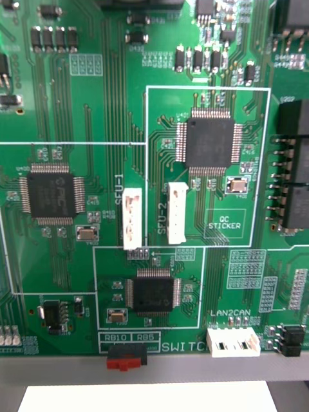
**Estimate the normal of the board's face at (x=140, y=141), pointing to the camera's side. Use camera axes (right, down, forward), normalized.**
(0.04, 0.27, -0.96)

